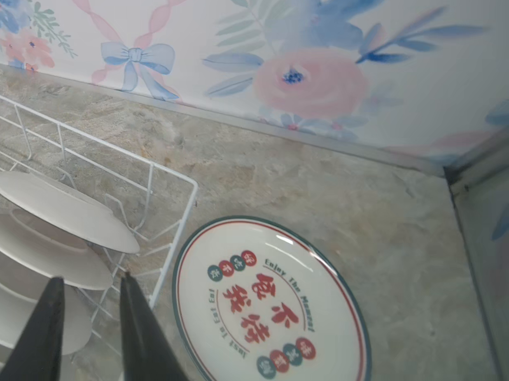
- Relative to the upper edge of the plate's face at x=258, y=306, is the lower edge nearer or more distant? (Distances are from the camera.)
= nearer
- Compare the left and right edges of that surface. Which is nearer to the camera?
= left
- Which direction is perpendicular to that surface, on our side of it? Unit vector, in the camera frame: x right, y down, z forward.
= x=0.29, y=-0.44, z=-0.85
